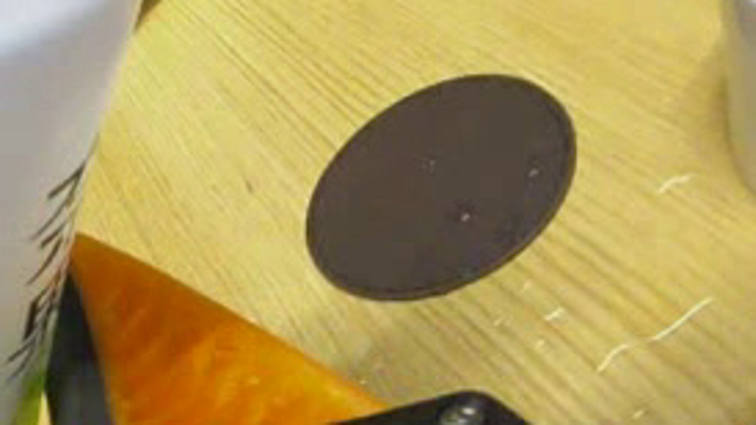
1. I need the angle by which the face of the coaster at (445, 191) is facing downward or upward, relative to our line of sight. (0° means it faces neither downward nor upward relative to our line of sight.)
Up by 33 degrees.
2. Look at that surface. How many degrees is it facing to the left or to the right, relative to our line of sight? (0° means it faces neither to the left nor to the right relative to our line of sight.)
Left by 21 degrees.
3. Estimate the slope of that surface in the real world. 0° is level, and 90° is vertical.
1 degree.
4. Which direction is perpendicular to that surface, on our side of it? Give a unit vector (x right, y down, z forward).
[-0.36, -0.51, -0.79]
